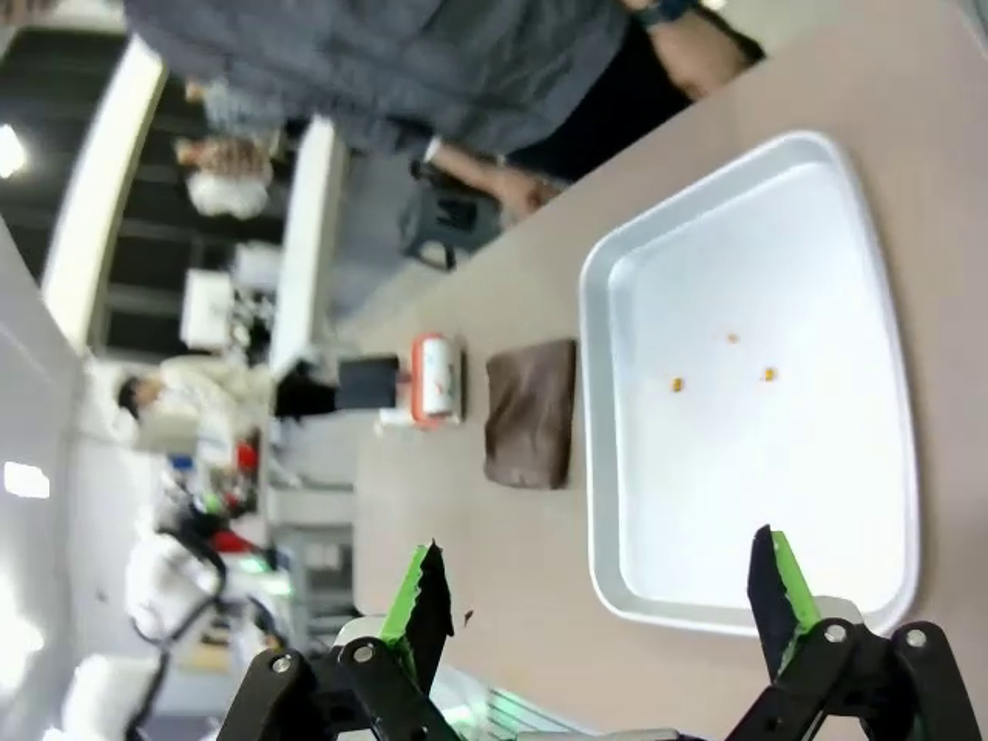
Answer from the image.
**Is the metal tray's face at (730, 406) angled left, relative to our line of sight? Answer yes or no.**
Yes

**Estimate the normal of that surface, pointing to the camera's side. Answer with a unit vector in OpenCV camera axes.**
(-0.85, -0.11, -0.52)

